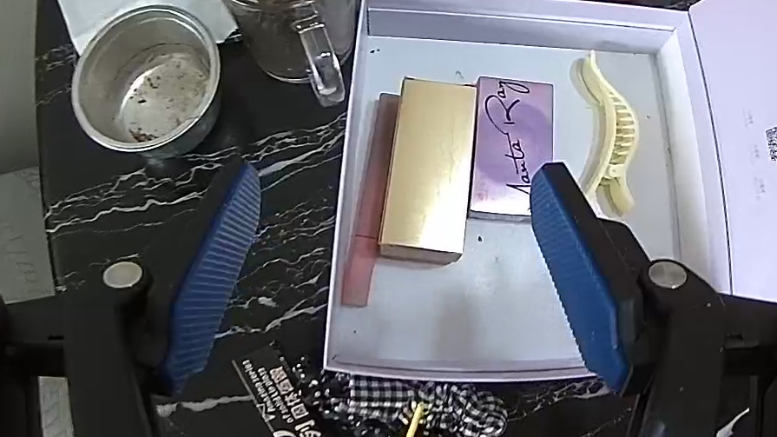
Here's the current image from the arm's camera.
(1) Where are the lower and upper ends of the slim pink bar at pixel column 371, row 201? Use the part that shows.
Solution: column 352, row 307 and column 389, row 94
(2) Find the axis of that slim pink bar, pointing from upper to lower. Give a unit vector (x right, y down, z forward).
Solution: (-0.15, 0.96, -0.22)
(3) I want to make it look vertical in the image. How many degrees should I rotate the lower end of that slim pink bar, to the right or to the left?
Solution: turn it to the right by 10°
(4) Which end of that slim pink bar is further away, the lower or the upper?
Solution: the upper end
